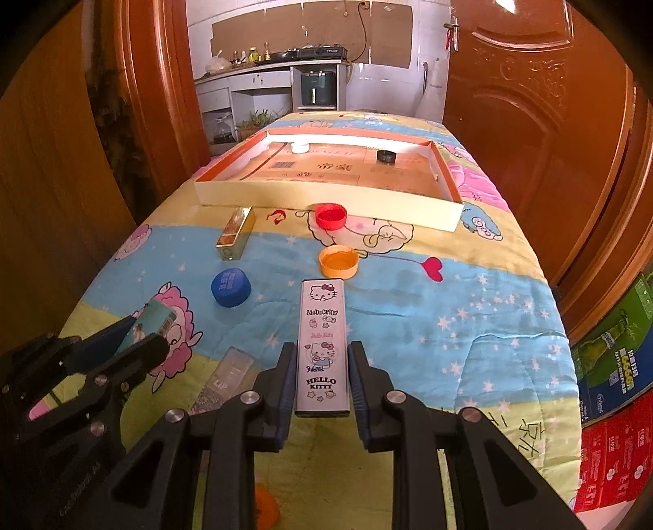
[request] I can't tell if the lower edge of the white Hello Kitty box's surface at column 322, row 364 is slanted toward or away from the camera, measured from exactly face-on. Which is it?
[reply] Toward
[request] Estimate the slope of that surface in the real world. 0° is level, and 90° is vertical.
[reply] 2°
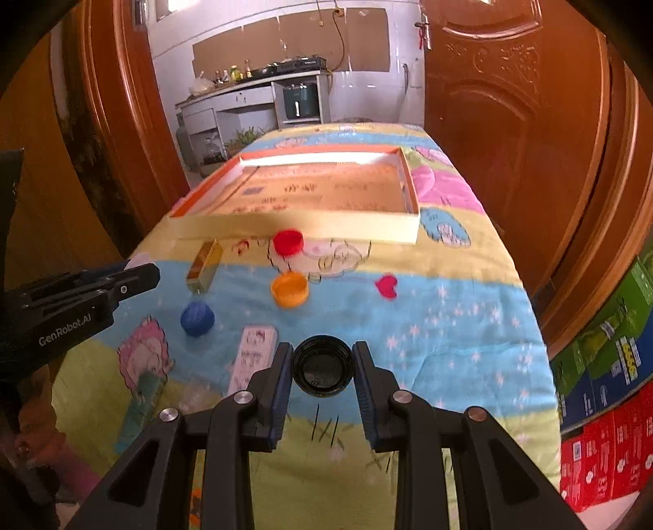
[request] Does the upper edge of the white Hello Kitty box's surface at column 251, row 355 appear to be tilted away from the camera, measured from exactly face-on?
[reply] Yes
